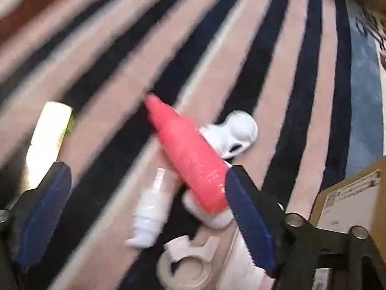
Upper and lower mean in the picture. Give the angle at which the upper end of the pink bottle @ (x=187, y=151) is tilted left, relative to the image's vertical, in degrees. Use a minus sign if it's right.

33

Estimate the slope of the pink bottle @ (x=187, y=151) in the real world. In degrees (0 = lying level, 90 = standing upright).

17°.

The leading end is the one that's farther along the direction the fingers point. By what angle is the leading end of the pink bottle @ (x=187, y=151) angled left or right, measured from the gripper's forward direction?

25° left.

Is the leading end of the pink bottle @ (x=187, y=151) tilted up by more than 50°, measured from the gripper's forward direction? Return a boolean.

False

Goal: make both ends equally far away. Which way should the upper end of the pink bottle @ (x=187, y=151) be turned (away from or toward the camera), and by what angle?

Turn it 31° toward the camera.

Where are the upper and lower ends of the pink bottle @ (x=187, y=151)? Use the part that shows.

(x=149, y=93) and (x=224, y=209)

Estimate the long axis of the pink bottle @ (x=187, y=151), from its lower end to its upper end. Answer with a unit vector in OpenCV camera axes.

(-0.49, -0.72, 0.49)

